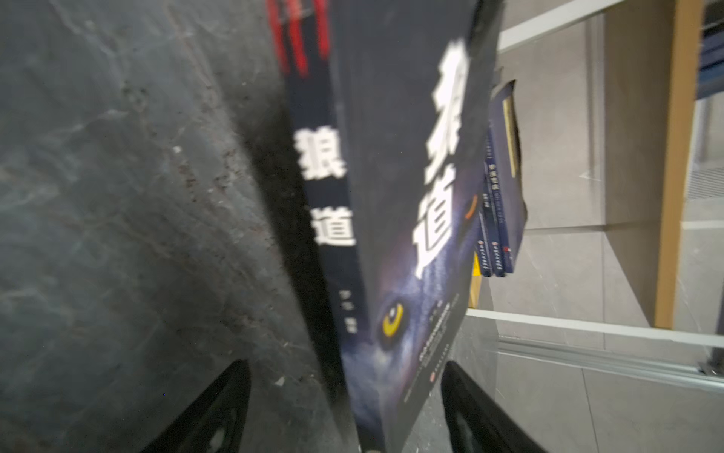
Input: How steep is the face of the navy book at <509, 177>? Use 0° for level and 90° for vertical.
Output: 6 deg.
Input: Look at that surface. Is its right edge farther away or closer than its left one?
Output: Farther away.
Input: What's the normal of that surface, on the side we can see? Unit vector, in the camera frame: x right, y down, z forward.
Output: x=0.76, y=-0.04, z=-0.65
